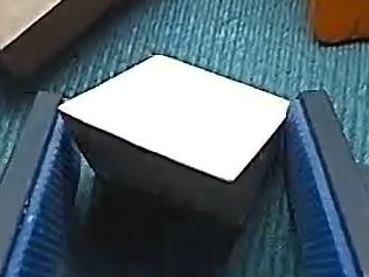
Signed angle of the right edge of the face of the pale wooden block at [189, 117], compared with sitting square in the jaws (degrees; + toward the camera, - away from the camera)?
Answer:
-4
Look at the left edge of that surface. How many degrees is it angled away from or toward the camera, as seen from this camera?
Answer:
Toward the camera by 7 degrees.
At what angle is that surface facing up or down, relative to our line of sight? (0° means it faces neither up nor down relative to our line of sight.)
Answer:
Up by 52 degrees.
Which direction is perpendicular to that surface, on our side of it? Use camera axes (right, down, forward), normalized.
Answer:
(0.07, -0.77, -0.63)
